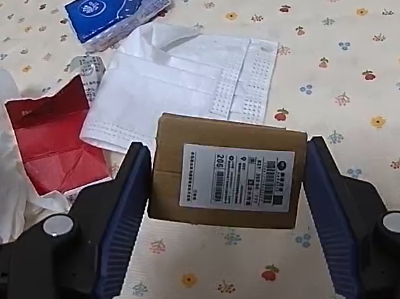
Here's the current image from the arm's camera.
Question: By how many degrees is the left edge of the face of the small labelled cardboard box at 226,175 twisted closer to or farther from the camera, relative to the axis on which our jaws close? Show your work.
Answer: Normal (right, down, forward): x=0.08, y=0.00, z=-1.00
Line between the fingertips: x=1.00, y=0.01, z=-0.05
Result: Closer by 8 degrees.

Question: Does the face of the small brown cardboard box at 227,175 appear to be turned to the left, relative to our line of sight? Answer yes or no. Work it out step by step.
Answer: Normal (right, down, forward): x=0.08, y=0.00, z=-1.00
Result: No.

